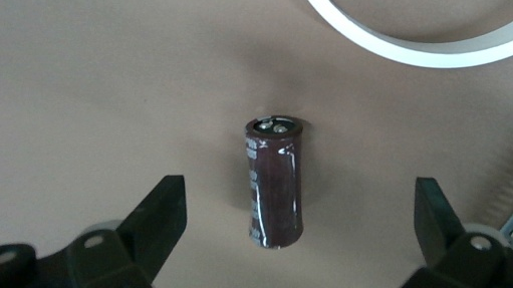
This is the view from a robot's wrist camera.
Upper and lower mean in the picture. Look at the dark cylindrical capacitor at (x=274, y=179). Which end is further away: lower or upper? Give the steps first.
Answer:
Ends: upper (x=273, y=116); lower (x=276, y=247)
Axis, lower to upper (right, down, forward): [-0.05, -0.93, -0.37]
Result: the lower end
